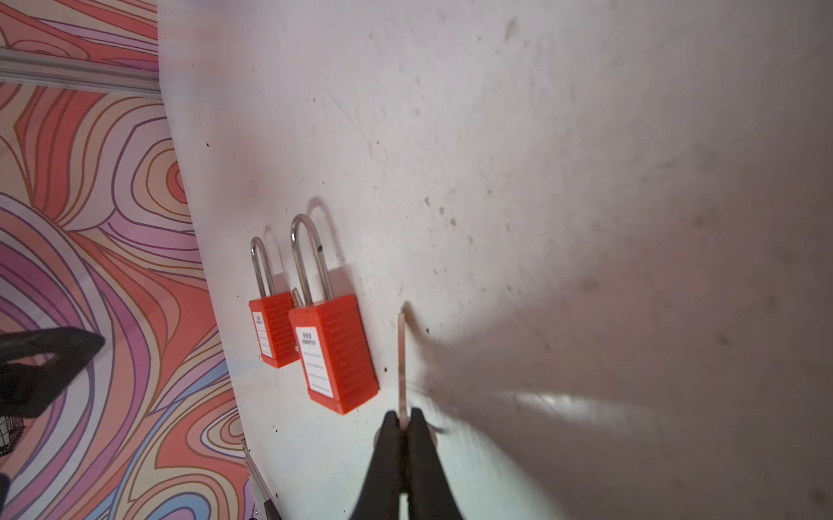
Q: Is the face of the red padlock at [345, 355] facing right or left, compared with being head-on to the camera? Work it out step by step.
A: Normal (right, down, forward): (0.59, -0.15, -0.79)
Result: right
